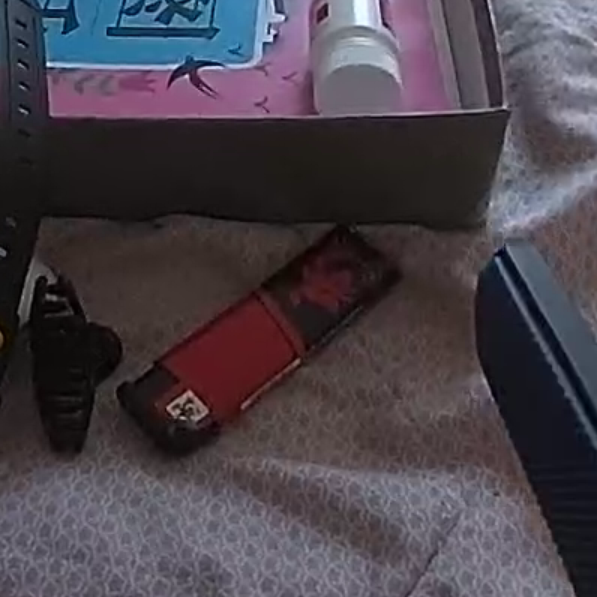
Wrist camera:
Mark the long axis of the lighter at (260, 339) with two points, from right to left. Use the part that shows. (376, 242) and (140, 433)
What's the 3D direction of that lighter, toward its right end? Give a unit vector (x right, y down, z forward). x=0.69, y=-0.57, z=0.44
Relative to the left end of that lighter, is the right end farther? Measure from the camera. yes
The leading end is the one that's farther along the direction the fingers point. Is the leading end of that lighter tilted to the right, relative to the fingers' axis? yes
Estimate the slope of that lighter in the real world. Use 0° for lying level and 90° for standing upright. 2 deg
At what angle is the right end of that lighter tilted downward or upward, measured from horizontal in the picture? upward by 39 deg
